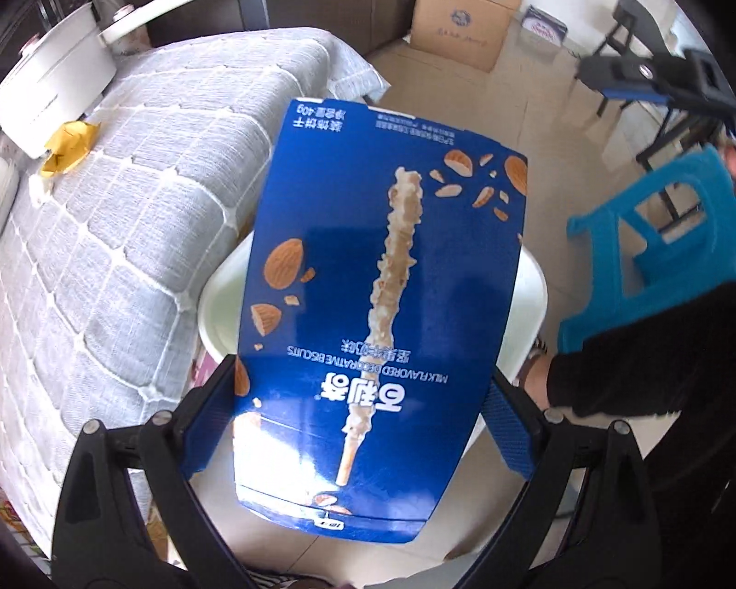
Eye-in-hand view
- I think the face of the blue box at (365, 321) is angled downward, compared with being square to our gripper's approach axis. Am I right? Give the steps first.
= Normal (right, down, forward): x=0.01, y=0.08, z=-1.00
Fingers: x=-0.05, y=-0.31, z=0.95
Result: no
